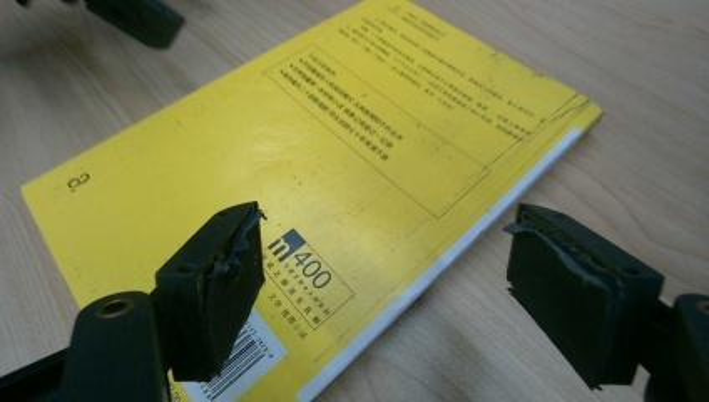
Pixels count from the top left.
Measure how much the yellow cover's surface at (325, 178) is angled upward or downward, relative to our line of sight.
Up by 35 deg
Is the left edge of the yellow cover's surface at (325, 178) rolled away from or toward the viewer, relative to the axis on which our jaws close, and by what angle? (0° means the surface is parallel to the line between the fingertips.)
Away by 3 deg
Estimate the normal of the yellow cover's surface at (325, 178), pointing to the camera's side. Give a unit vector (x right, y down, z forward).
x=-0.04, y=-0.52, z=-0.85
